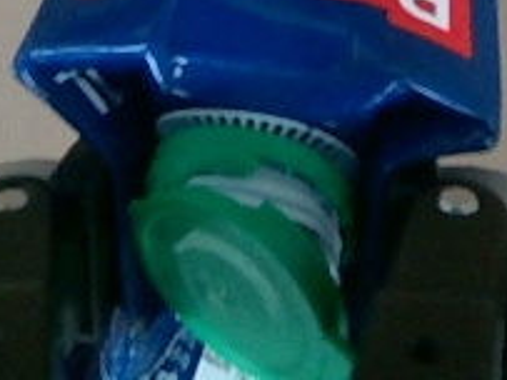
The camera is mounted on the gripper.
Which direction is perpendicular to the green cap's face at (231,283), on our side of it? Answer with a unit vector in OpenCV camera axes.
(-0.41, 0.59, -0.69)

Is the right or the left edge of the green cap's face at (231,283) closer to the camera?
Right.

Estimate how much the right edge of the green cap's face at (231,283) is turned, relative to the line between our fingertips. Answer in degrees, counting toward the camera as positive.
21

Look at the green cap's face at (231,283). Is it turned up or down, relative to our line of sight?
Down.

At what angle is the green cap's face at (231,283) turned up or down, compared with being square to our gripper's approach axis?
Down by 12 deg.

